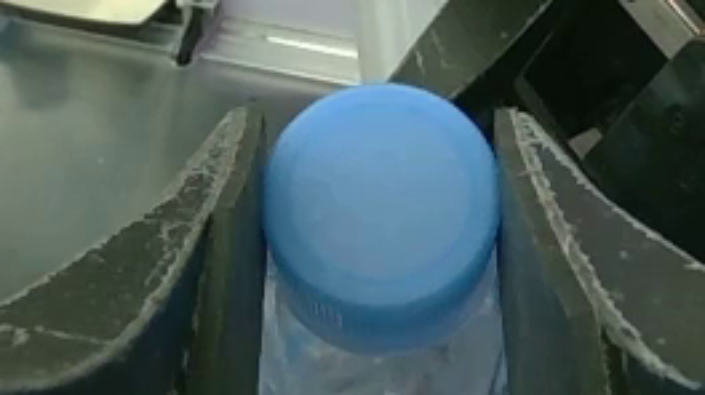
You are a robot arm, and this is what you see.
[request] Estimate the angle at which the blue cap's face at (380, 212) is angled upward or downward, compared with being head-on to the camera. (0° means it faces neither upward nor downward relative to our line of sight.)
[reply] Up by 17°.
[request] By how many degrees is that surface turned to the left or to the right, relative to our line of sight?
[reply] 0°.
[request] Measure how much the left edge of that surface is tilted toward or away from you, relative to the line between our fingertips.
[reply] Toward by 1°.
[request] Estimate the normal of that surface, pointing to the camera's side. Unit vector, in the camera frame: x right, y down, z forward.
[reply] (-0.02, -0.31, -0.95)
